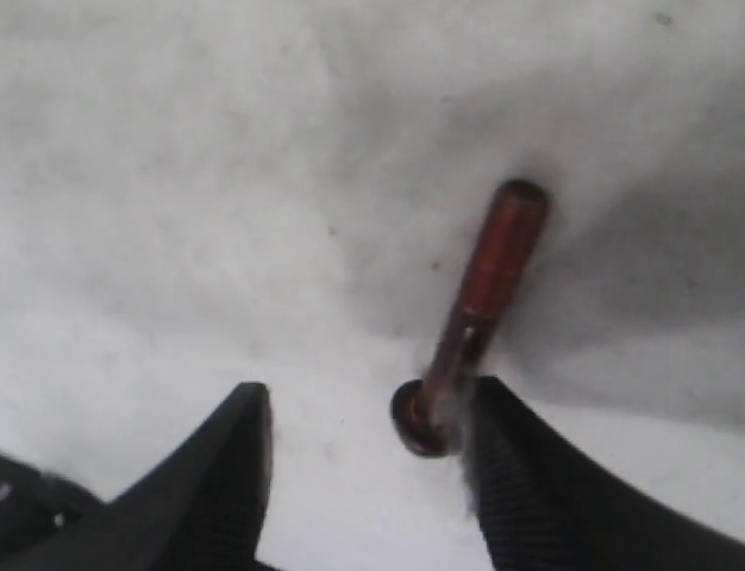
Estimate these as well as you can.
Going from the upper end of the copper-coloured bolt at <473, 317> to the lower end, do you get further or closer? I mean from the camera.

Further.

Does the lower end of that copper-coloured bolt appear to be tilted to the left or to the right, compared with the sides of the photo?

Left.

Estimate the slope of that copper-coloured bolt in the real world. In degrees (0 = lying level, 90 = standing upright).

5°.

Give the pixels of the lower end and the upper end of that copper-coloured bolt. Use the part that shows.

<408, 449> and <538, 185>

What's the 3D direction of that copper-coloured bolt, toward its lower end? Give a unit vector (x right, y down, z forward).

x=-0.23, y=0.71, z=0.66

